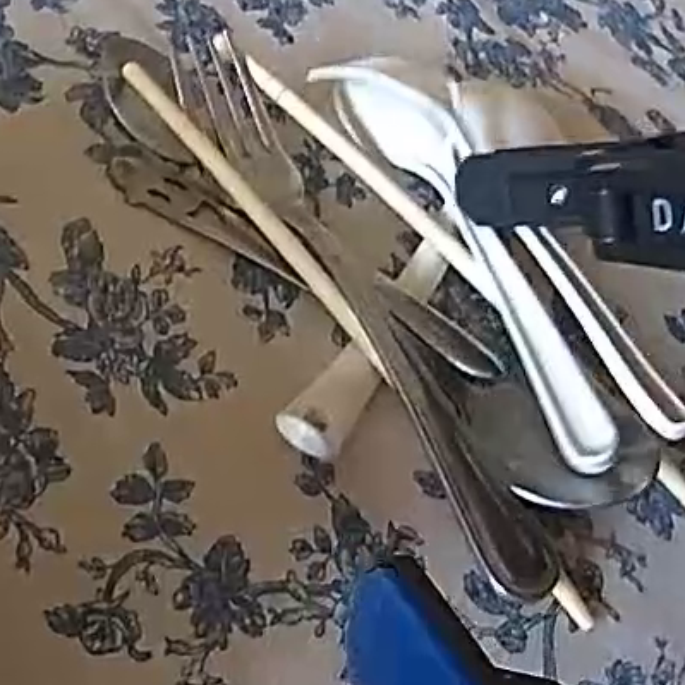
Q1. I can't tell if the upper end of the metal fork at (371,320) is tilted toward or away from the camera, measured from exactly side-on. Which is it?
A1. Away from the camera

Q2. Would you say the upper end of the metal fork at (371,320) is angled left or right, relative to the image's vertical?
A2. Left

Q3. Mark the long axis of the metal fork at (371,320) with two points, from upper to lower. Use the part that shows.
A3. (184,49) and (539,601)

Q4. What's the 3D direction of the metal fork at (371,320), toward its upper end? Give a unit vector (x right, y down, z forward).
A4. x=-0.48, y=-0.76, z=0.44

